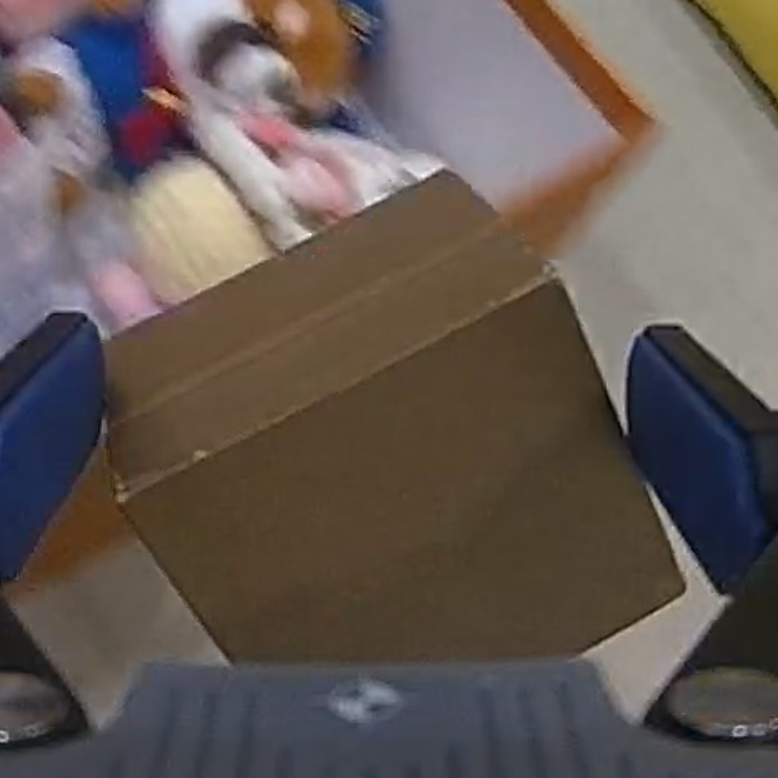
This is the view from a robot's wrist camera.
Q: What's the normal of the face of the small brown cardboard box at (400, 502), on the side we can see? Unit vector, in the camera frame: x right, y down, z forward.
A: x=0.23, y=0.40, z=-0.89
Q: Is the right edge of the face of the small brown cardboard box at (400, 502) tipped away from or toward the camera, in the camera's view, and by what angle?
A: away from the camera by 15 degrees
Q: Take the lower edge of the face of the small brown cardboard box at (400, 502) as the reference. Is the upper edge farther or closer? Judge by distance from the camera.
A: closer
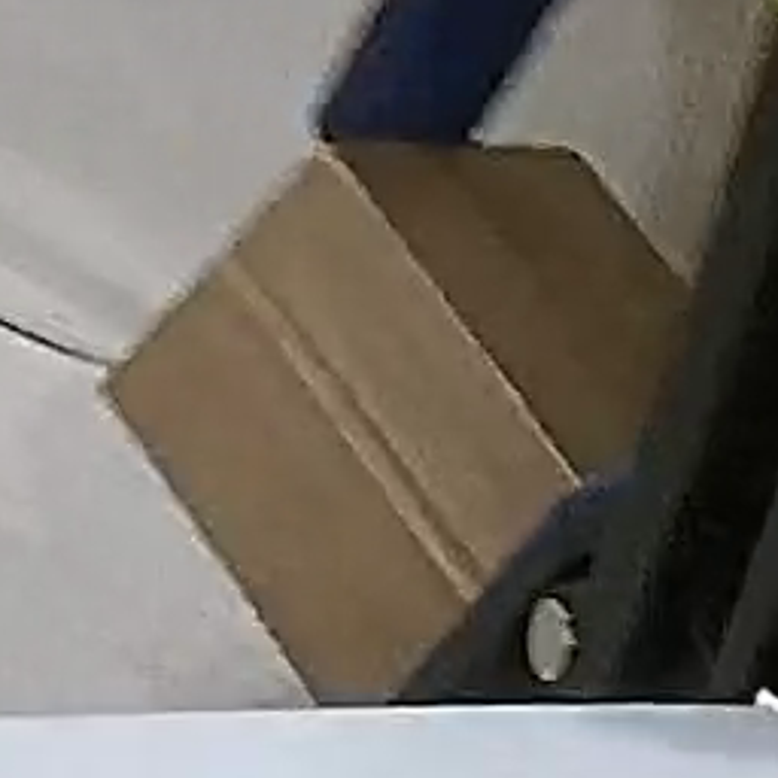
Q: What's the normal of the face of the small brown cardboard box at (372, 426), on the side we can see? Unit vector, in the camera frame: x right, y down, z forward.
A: x=-0.69, y=0.10, z=-0.72
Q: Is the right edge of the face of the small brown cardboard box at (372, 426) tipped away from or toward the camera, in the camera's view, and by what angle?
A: toward the camera by 44 degrees
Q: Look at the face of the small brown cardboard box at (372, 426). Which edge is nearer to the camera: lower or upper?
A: the upper edge
